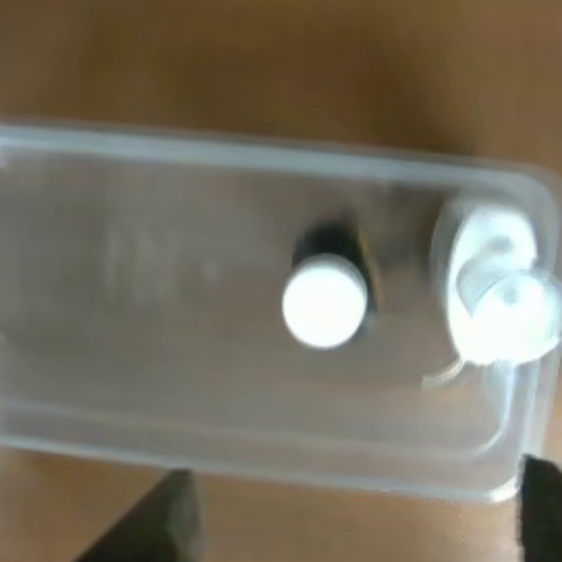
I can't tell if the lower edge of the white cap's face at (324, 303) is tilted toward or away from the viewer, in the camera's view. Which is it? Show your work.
Normal (right, down, forward): [-0.12, 0.16, -0.98]
Result: away
